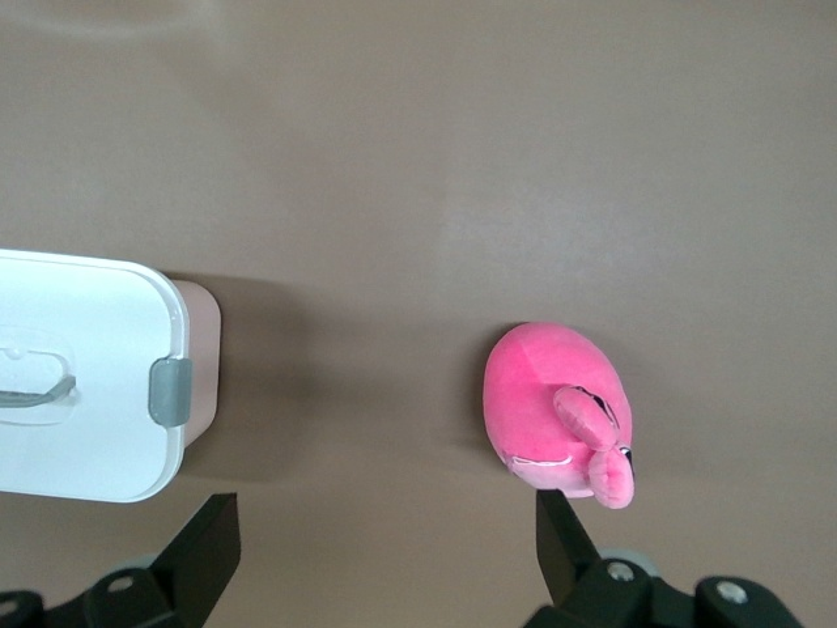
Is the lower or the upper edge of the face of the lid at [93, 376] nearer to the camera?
the upper edge
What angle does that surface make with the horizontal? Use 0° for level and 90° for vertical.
1 deg
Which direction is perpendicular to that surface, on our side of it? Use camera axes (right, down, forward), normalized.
x=-0.06, y=0.11, z=-0.99
